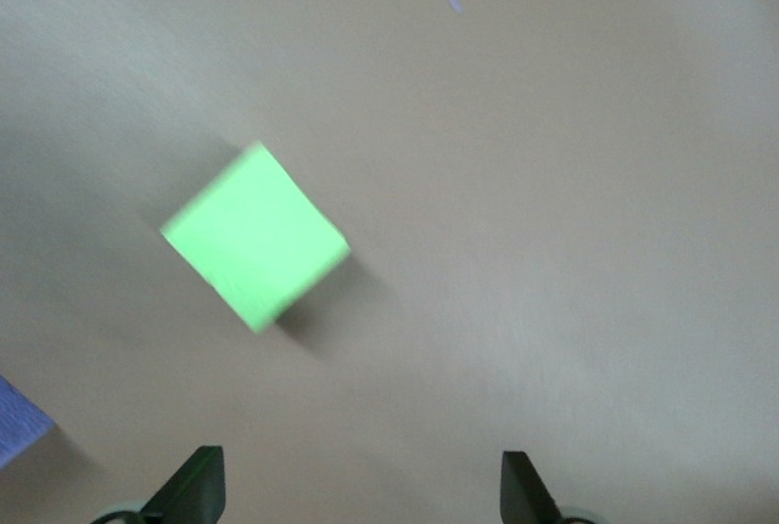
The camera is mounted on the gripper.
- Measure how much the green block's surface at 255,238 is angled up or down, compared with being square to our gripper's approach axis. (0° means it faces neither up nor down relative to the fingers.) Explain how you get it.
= Normal (right, down, forward): (0.14, 0.03, -0.99)
Fingers: (0.01, -0.01, 1.00)
Result: 1° down
